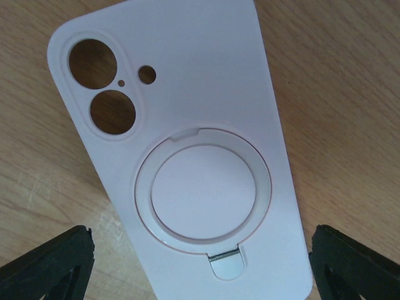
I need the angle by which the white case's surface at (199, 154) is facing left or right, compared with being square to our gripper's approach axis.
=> Right by 6 degrees
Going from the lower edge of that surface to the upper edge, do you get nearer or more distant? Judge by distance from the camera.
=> Nearer
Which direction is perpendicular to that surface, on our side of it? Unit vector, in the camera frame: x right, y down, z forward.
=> [0.10, 0.26, -0.96]
